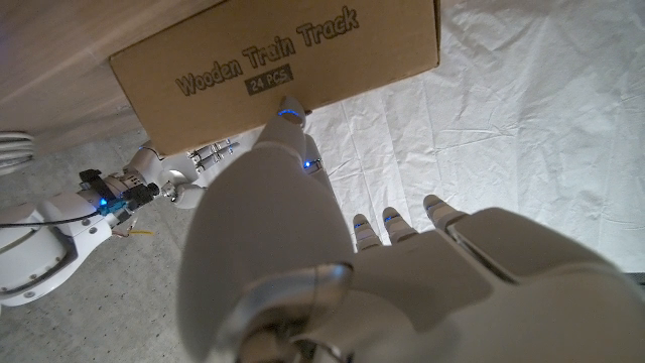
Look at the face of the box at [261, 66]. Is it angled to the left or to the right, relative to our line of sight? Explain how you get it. Normal (right, down, forward): x=-0.09, y=0.39, z=-0.91
Result: Left
